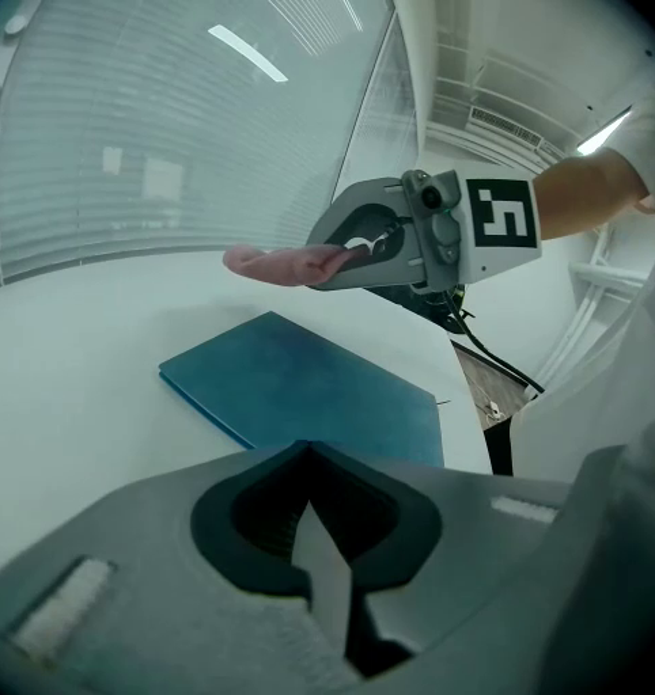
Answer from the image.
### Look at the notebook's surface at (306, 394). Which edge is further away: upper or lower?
The upper edge

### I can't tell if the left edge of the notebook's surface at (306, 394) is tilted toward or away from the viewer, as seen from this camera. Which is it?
Toward the viewer

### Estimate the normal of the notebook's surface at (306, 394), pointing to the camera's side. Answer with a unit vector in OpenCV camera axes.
x=0.34, y=-0.80, z=-0.49

